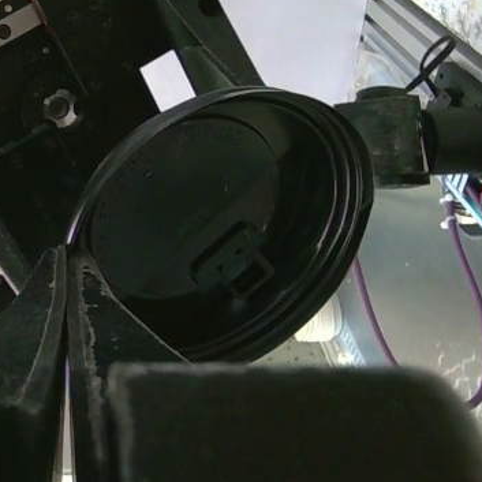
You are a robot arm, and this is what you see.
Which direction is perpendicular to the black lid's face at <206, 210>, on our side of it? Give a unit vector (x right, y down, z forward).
[0.56, 0.54, -0.63]
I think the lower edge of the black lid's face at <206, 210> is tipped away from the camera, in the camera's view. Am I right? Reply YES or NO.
YES
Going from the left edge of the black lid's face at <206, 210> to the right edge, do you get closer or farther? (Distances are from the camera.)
Farther
